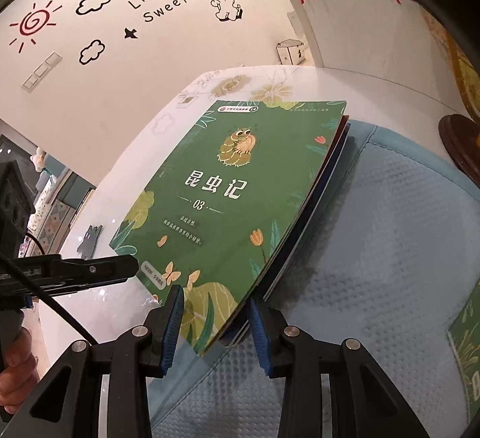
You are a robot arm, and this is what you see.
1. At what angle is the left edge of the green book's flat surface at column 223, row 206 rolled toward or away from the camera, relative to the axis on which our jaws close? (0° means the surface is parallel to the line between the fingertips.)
away from the camera by 29 deg
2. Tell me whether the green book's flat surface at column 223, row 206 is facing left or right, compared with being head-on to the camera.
left
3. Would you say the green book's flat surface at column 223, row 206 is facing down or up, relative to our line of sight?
up
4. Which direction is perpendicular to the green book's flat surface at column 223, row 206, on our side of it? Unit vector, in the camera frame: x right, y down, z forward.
x=-0.38, y=-0.49, z=-0.79
